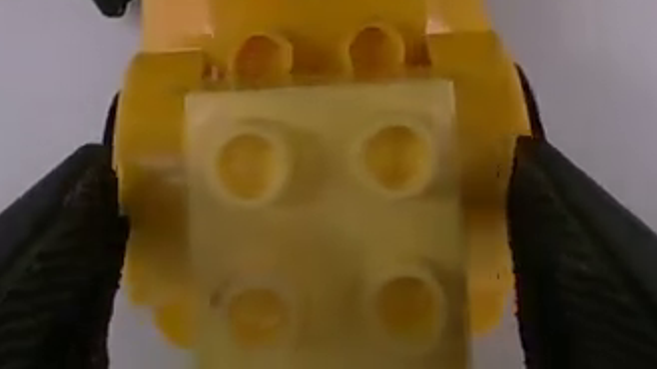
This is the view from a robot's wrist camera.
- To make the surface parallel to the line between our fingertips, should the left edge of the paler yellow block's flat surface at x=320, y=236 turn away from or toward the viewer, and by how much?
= Turn it away from the viewer by 1°
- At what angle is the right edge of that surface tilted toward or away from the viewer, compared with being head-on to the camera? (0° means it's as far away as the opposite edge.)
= Away by 1°
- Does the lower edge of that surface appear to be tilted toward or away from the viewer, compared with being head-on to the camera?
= Away
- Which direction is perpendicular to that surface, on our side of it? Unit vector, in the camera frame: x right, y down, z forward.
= (0.03, 0.16, -0.99)
